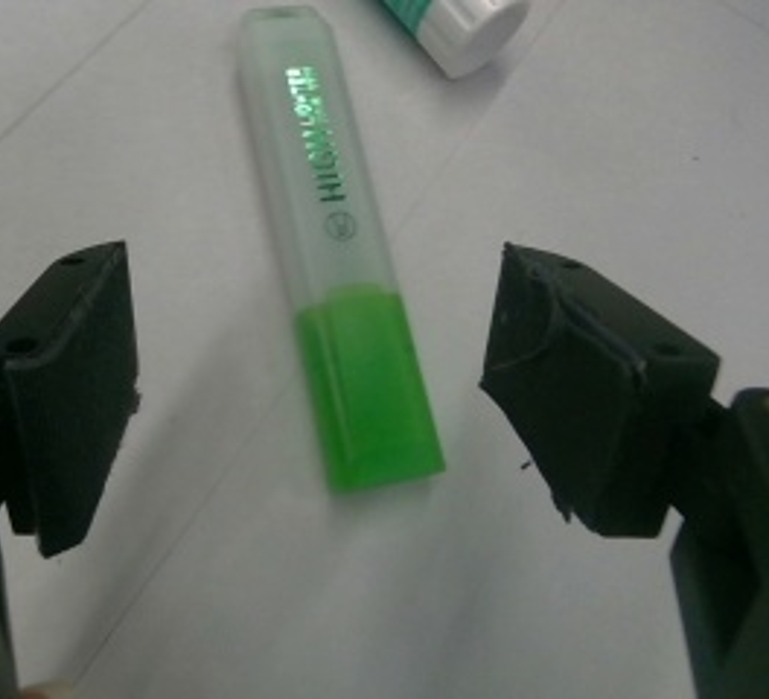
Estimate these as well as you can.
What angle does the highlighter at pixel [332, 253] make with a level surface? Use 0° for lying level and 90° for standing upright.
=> 0°
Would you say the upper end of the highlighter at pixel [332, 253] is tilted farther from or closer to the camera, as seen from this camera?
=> Farther
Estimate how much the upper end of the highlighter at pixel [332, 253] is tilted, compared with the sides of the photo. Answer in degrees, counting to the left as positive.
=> 13
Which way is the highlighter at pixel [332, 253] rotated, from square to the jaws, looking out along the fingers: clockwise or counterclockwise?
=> CCW
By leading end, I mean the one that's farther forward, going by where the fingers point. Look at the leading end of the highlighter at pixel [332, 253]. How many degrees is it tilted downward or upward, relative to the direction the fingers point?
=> Up by 56°
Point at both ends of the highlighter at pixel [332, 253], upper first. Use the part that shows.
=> [275, 3] and [384, 483]
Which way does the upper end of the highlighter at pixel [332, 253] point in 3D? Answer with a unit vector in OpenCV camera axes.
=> x=-0.22, y=-0.94, z=0.24
